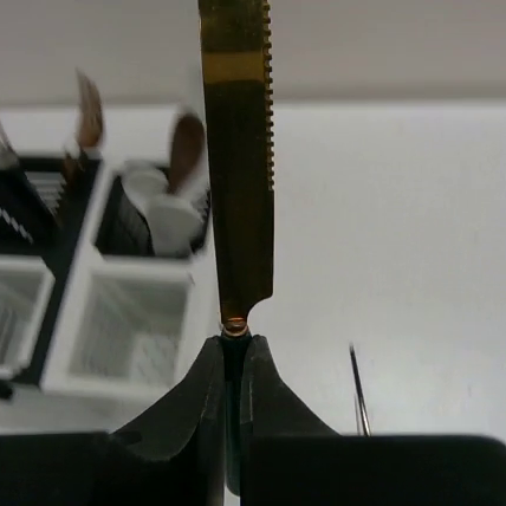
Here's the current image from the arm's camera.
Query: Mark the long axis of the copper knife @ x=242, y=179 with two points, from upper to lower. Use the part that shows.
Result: x=238, y=0 and x=246, y=334
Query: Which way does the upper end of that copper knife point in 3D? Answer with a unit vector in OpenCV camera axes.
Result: (-0.01, -0.91, -0.40)
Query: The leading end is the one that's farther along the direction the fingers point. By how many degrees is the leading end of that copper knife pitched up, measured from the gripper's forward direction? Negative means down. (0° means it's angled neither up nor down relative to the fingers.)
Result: 68
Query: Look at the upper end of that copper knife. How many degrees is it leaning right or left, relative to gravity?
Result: 14 degrees right
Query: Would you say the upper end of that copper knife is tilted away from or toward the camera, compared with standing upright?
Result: away from the camera
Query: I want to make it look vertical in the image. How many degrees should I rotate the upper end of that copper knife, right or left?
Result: turn it 1 degree right
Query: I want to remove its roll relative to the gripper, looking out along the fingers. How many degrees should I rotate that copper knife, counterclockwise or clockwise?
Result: 0 degrees
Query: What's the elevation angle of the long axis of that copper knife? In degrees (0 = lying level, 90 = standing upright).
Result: 50 degrees
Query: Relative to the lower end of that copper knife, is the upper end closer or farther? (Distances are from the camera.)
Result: closer
